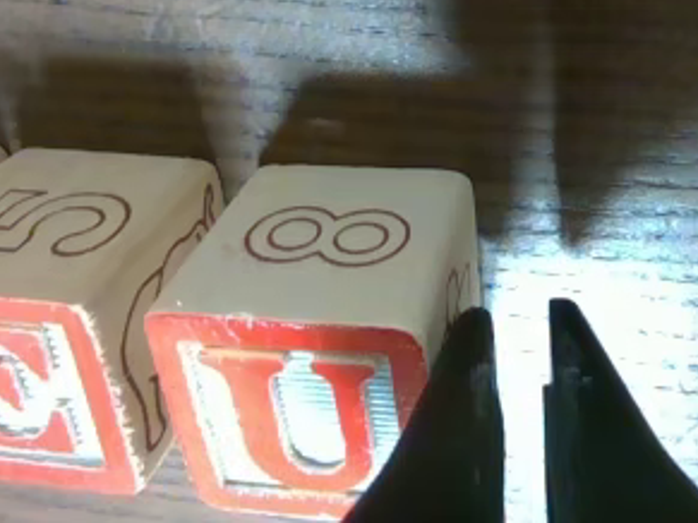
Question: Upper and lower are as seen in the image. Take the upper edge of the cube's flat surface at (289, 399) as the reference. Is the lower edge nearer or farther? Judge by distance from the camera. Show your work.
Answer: Normal (right, down, forward): x=-0.25, y=0.57, z=-0.78
Result: Farther.

